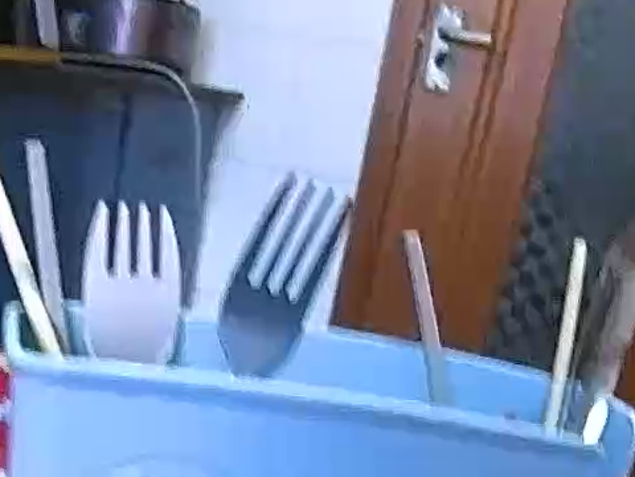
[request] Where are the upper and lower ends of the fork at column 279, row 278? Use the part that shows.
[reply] column 323, row 183 and column 236, row 374
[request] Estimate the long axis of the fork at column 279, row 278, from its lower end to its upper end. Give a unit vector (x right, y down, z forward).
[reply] (0.41, -0.91, -0.07)
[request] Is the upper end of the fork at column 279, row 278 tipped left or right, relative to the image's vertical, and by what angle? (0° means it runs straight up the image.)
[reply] 25 degrees right
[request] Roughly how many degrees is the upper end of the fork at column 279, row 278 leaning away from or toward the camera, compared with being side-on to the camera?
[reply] 8 degrees toward the camera
